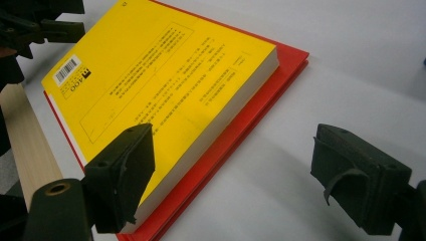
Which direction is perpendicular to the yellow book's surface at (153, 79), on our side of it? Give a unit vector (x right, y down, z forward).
x=-0.38, y=-0.41, z=-0.83
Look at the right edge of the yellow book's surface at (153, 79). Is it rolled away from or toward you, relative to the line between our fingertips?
toward
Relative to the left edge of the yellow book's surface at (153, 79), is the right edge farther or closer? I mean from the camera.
closer
